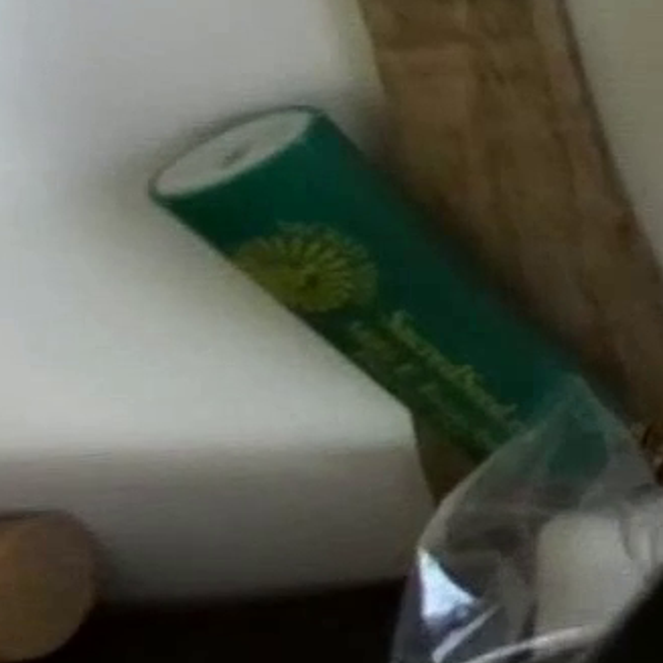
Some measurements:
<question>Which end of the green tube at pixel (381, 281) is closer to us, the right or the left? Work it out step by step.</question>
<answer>Ends: right (528, 428); left (223, 124)
Axis, left to right (right, down, forward): (0.60, 0.66, 0.46)
Result: Left.</answer>
